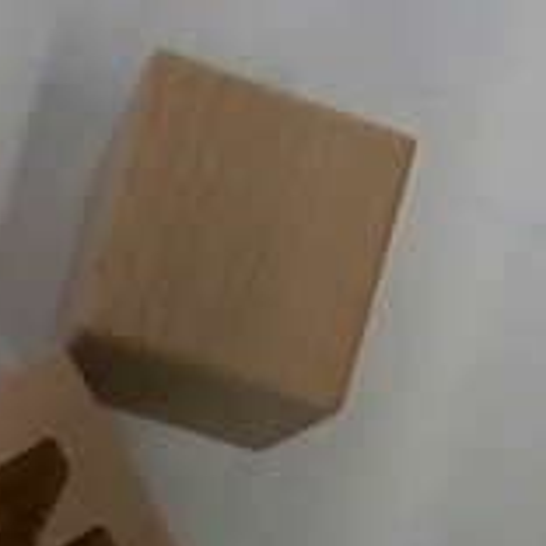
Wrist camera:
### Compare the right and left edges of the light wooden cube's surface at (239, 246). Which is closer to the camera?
Left

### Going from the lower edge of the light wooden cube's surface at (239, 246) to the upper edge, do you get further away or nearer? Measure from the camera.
Further away

